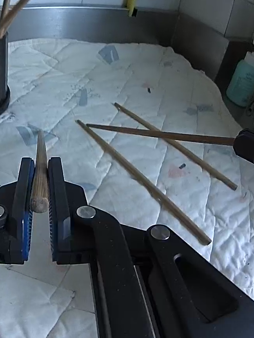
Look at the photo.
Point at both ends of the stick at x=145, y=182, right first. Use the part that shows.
x=209, y=243 and x=77, y=120
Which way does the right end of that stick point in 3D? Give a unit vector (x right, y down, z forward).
x=0.70, y=0.65, z=-0.29
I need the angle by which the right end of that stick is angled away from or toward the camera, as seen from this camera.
13° toward
